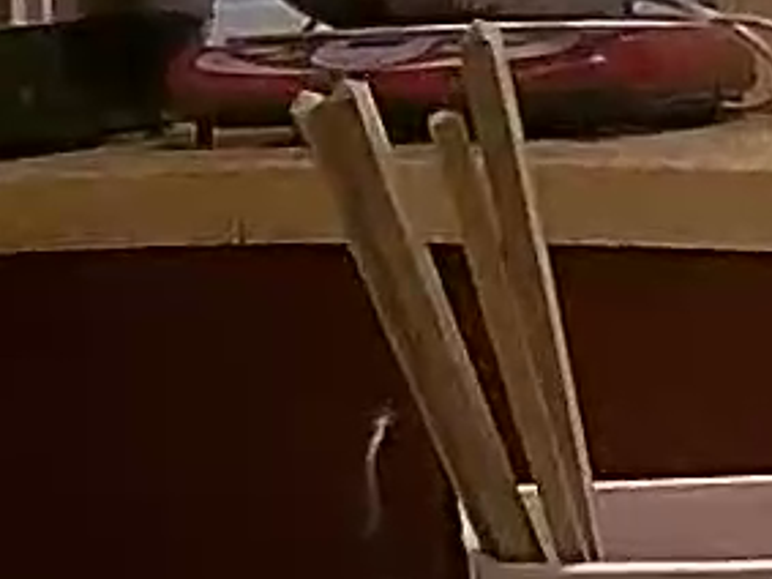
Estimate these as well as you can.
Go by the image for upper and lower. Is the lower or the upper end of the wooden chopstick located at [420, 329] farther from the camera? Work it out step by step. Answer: Ends: upper [323, 88]; lower [520, 569]
Axis, lower to upper (right, down, forward): x=-0.36, y=-0.85, z=-0.38
Result: the lower end
